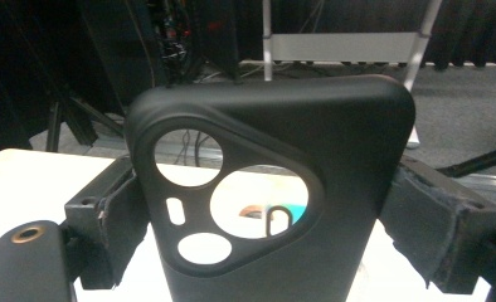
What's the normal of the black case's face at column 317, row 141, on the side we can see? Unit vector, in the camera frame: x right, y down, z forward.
[0.08, 0.42, -0.90]
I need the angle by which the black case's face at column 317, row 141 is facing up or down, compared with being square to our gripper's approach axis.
down by 7°
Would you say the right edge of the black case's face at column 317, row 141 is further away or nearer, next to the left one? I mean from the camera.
further away
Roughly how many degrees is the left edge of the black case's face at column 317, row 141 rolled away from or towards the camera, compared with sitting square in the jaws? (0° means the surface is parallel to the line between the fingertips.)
towards by 2°
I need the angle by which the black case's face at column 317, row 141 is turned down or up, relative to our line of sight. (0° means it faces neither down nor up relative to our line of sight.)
down by 24°
